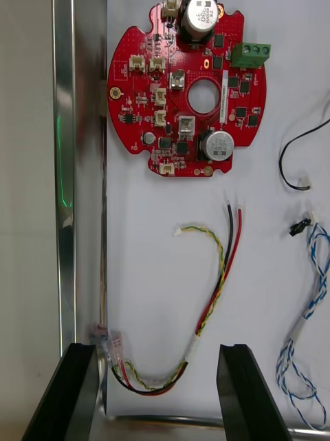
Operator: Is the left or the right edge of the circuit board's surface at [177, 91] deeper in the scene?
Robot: The right edge
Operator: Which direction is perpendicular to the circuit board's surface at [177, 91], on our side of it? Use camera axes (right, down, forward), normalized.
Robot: [0.15, 0.27, -0.95]
